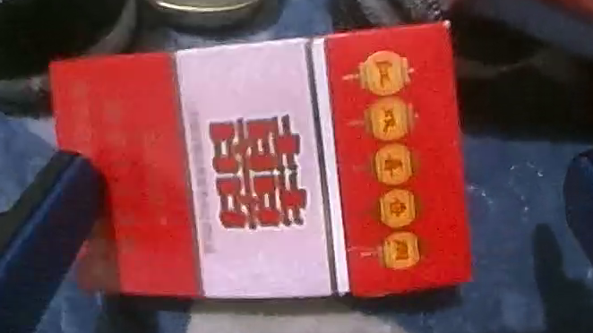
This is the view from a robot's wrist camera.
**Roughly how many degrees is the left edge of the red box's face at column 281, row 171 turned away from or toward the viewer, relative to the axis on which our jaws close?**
away from the viewer by 5 degrees

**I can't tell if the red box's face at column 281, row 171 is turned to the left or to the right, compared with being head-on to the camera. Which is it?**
to the left

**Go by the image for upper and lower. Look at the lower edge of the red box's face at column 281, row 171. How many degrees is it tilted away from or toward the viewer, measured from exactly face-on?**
away from the viewer by 7 degrees

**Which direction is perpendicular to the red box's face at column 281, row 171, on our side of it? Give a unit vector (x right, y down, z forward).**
[-0.12, 0.11, -0.99]

